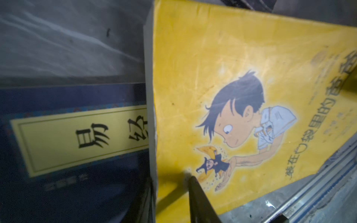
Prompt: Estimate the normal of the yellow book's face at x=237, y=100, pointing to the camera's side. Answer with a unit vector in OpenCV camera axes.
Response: x=0.37, y=0.29, z=-0.88

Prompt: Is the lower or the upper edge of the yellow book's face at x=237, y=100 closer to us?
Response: The upper edge

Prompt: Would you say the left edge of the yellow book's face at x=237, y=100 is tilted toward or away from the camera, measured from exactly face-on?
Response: Toward the camera

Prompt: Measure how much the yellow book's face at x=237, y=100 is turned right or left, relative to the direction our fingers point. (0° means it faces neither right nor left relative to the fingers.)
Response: Right by 18°

